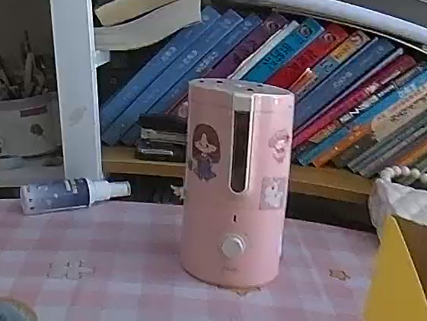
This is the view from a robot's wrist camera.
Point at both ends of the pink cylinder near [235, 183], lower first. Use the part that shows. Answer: [227, 286] and [239, 80]
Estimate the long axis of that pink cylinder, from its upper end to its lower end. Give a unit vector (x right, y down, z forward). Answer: (-0.06, 0.97, 0.24)
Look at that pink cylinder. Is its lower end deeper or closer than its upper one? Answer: Deeper.
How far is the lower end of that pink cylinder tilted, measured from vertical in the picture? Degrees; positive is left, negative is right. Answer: 3
